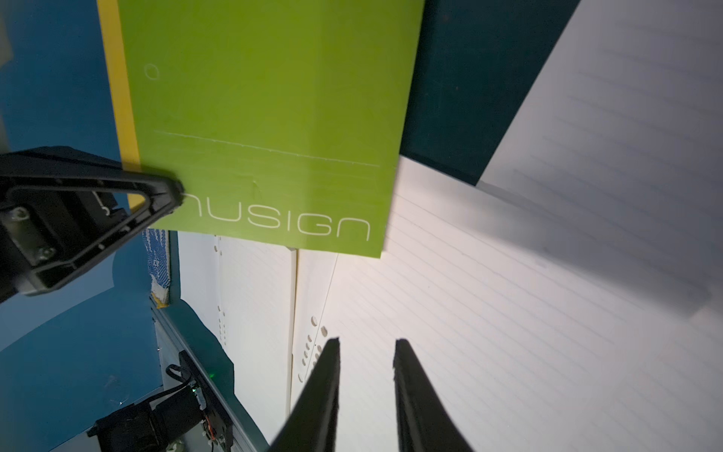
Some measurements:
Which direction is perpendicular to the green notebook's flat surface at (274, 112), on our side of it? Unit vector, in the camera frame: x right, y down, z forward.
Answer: [0.04, 0.37, -0.93]
